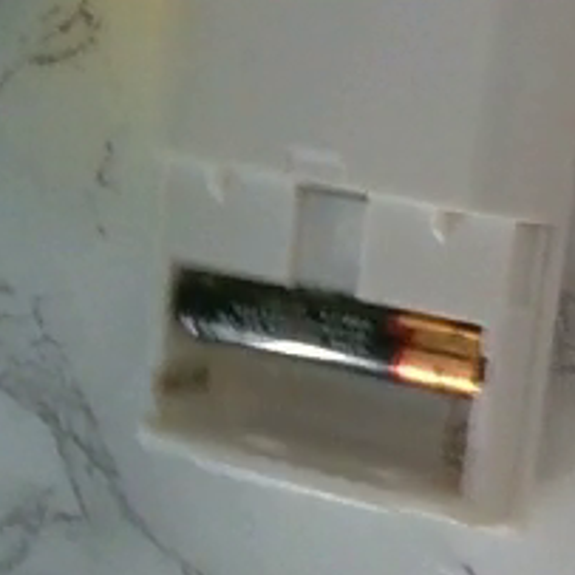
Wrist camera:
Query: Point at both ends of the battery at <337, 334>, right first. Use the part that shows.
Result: <487, 369> and <172, 295>
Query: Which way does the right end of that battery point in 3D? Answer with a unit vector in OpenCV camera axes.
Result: (0.78, 0.19, -0.60)
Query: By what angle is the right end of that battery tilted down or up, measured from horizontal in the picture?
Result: 13° down
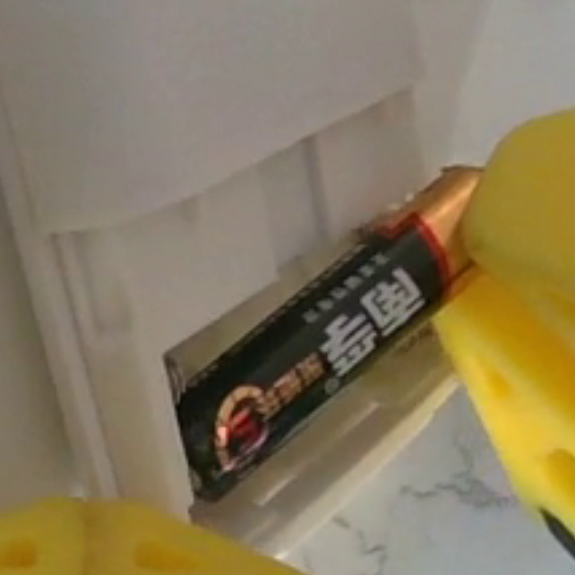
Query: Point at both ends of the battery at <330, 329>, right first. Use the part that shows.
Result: <491, 182> and <174, 470>
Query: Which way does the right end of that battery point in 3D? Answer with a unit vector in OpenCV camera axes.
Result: (0.67, -0.60, 0.44)
